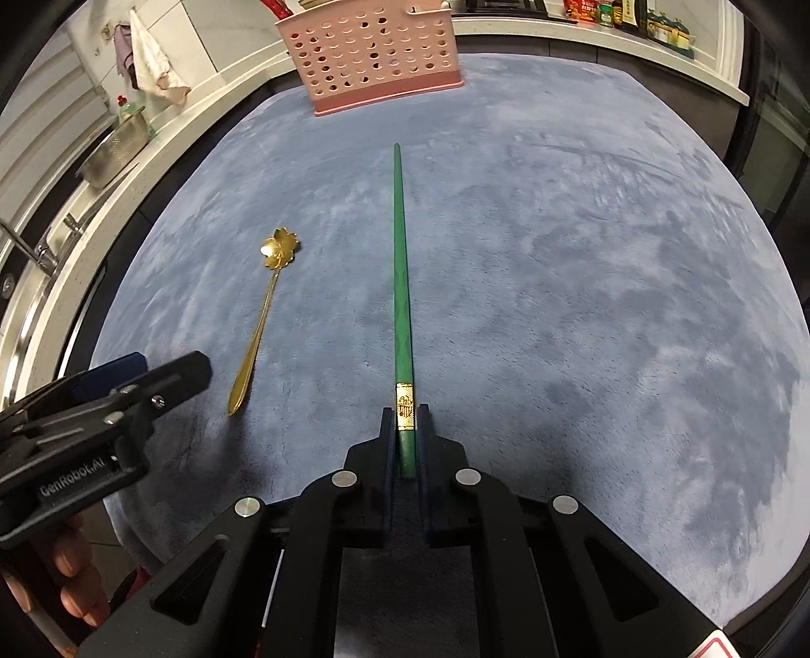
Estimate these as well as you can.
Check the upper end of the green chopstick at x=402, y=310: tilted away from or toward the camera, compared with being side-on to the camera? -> away
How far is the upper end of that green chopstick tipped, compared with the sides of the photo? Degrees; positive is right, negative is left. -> -2
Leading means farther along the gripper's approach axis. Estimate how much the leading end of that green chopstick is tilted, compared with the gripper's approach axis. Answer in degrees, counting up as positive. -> 48
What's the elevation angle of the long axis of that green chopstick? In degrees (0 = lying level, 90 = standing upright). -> 1 degree
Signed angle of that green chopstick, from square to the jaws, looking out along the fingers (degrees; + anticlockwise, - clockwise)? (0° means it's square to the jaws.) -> 3
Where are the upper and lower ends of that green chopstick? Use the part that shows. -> x=396, y=143 and x=408, y=478
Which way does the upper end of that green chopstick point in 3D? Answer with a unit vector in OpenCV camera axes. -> [-0.03, -0.87, 0.49]
